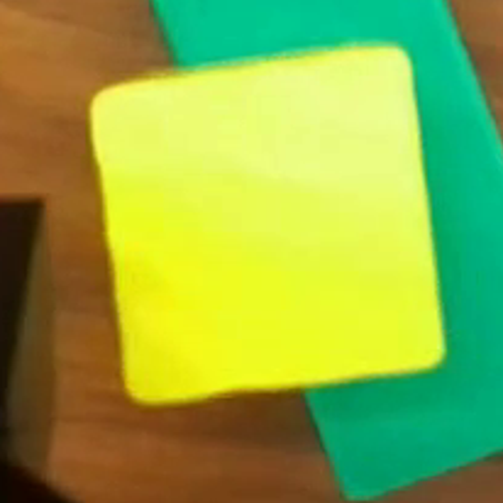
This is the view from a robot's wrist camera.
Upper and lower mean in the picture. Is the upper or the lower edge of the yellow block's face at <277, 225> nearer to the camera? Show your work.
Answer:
Normal (right, down, forward): x=-0.05, y=0.17, z=-0.98
Result: The upper edge
